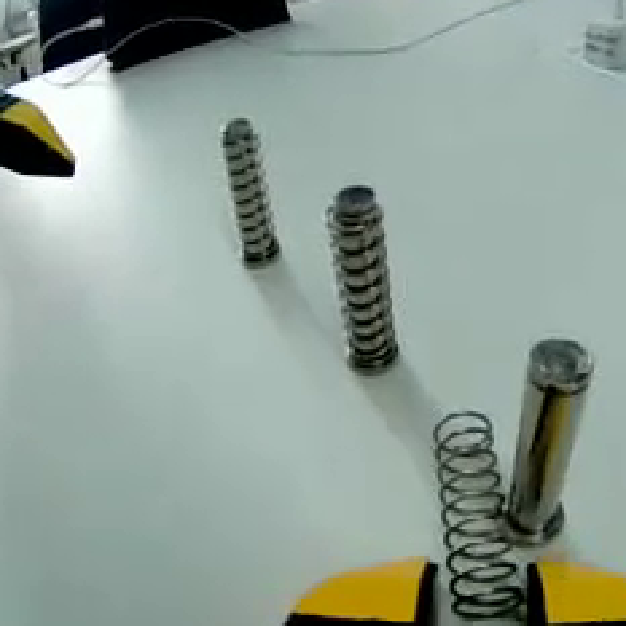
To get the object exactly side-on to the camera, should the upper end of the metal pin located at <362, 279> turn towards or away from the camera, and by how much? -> Turn it 39° away from the camera
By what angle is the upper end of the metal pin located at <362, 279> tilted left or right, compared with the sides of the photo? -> 7° left
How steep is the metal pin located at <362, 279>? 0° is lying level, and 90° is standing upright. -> 89°
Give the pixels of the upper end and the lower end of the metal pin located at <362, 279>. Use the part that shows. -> <352, 186> and <374, 372>
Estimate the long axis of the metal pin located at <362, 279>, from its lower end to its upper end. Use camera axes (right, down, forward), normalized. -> x=-0.15, y=-0.75, z=-0.64
